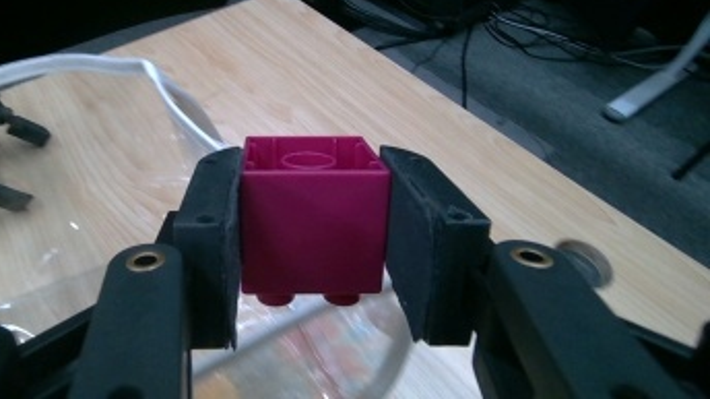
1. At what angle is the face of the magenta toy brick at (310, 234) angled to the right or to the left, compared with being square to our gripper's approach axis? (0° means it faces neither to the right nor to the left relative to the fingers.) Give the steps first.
Normal (right, down, forward): (0.17, 0.33, -0.93)
Fingers: (-0.17, -0.41, 0.90)
Result: 1° left.
